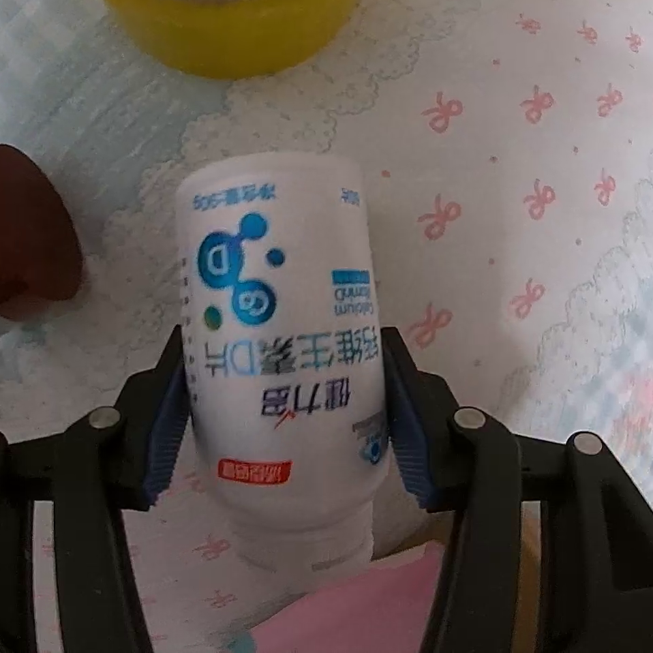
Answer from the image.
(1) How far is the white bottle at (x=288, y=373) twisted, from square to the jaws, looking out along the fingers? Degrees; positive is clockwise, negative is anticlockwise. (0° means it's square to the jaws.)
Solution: -5
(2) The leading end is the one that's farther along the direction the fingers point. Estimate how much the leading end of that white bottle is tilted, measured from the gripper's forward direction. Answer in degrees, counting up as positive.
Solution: 67
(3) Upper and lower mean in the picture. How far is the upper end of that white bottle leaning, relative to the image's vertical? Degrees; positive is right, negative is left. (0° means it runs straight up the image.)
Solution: -5
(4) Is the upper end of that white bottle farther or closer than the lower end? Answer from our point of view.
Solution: Closer.
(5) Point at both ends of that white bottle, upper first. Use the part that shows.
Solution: (x=271, y=153) and (x=307, y=589)
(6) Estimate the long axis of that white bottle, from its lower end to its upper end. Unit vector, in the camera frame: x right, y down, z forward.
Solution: x=-0.08, y=-0.99, z=-0.11
